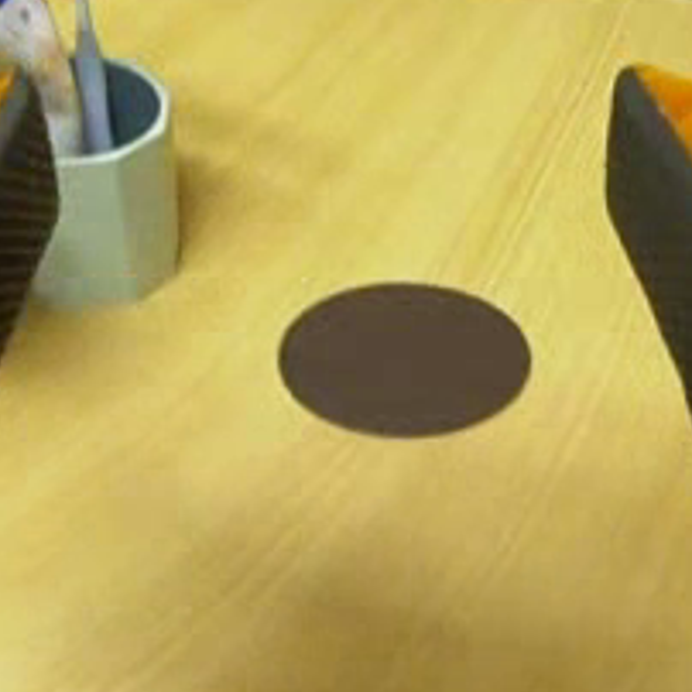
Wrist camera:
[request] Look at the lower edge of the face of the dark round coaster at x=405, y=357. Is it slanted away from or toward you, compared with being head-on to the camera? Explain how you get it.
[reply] Normal (right, down, forward): (0.01, -0.56, -0.83)
Result: toward
